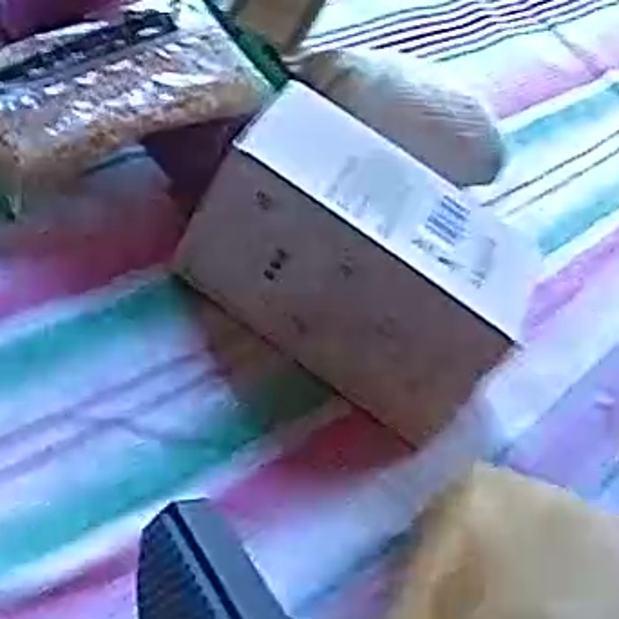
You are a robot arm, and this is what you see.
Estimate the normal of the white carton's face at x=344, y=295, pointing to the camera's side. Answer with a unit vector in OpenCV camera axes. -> (-0.31, 0.52, -0.79)
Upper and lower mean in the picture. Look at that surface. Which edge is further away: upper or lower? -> The lower edge
